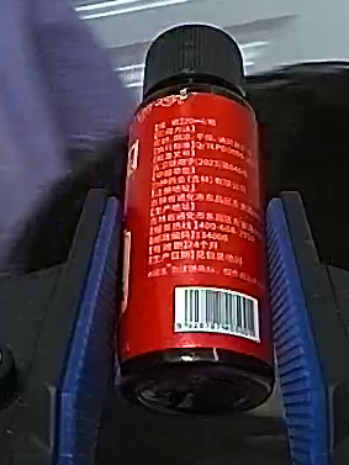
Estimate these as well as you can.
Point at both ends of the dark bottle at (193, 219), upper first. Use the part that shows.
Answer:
(190, 25) and (196, 413)
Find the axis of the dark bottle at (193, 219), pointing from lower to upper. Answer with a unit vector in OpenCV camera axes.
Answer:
(0.00, -0.85, 0.52)
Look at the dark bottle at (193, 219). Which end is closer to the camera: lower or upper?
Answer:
the lower end
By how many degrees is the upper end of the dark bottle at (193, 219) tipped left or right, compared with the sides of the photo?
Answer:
left by 1°
